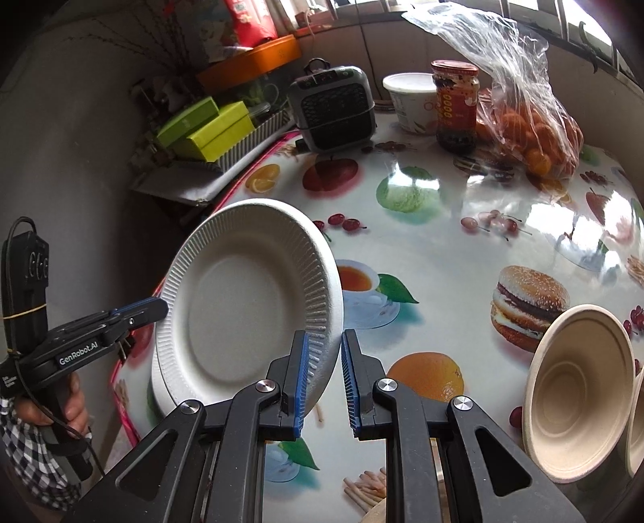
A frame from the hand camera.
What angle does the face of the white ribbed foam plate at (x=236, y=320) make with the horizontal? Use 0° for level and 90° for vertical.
14 degrees

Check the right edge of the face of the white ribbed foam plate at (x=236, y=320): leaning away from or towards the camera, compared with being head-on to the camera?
towards

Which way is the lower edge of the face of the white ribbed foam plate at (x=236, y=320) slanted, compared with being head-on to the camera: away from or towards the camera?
towards

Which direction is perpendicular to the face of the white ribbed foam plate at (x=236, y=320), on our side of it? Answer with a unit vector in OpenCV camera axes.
x=-0.36, y=-0.34, z=-0.87

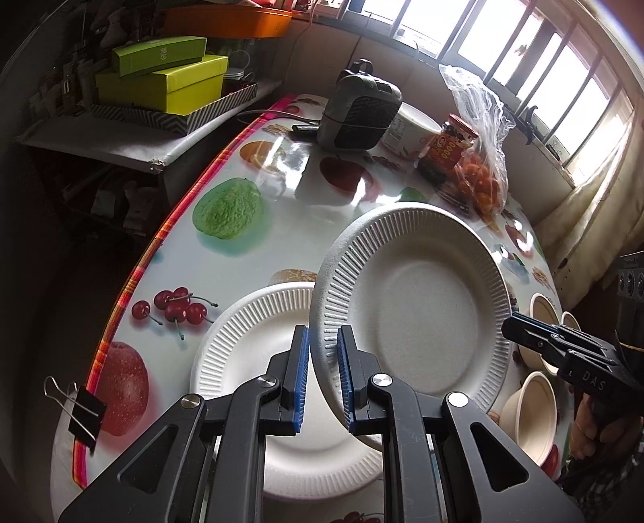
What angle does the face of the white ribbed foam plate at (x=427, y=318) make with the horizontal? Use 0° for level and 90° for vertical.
12 degrees

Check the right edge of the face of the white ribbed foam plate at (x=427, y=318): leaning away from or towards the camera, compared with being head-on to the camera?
away

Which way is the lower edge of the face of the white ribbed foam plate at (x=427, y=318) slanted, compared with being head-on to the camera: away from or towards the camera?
towards

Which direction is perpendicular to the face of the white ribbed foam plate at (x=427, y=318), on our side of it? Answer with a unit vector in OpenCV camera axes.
x=0.27, y=-0.35, z=-0.90

